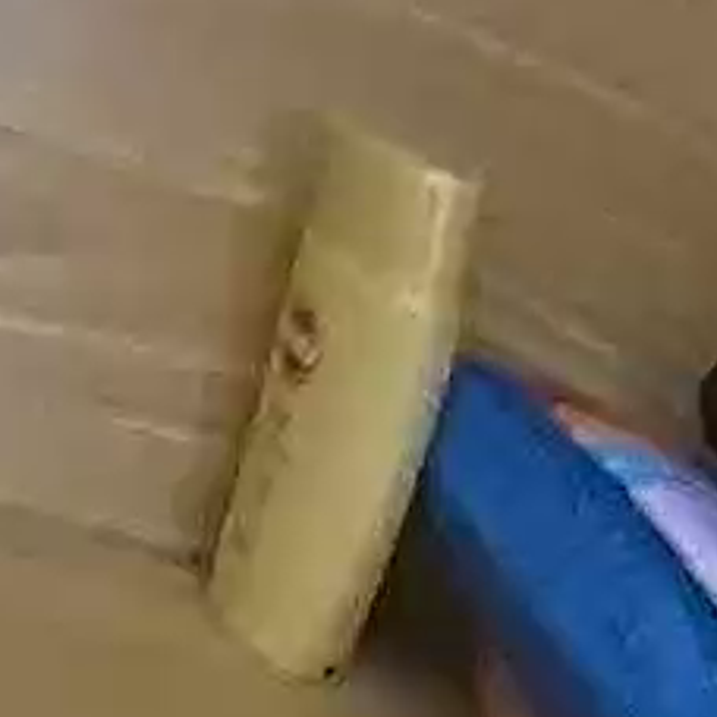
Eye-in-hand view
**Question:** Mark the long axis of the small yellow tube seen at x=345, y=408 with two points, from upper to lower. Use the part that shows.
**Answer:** x=412, y=149 and x=263, y=666

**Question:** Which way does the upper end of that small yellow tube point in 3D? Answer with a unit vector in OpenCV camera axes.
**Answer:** [0.33, -0.92, -0.21]

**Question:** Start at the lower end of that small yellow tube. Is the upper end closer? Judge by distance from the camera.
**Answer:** yes

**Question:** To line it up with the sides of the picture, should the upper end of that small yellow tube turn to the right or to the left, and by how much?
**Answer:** turn it 16° left

